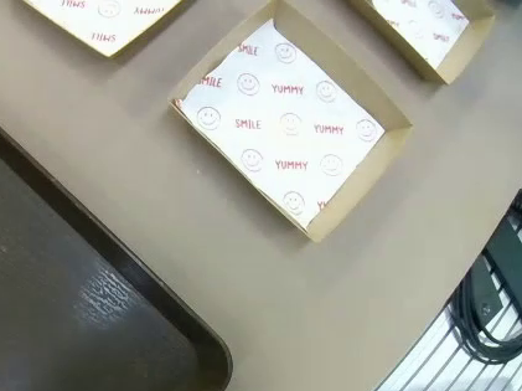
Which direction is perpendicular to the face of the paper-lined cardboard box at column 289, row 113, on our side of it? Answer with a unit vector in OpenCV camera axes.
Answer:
[0.27, -0.13, -0.95]
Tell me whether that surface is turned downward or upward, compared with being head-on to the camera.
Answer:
Up
